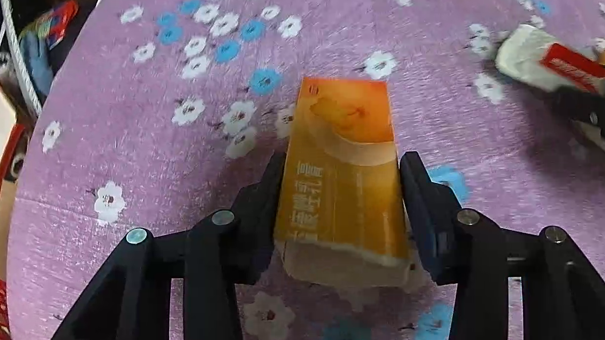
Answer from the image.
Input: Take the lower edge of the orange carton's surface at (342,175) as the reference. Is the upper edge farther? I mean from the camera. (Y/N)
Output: Y
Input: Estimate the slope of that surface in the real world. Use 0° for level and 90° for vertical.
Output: 8 deg
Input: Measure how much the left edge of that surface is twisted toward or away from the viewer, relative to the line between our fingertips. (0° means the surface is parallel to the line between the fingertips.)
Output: 8 deg toward
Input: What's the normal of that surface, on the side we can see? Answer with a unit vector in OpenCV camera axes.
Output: [0.04, -0.50, -0.86]
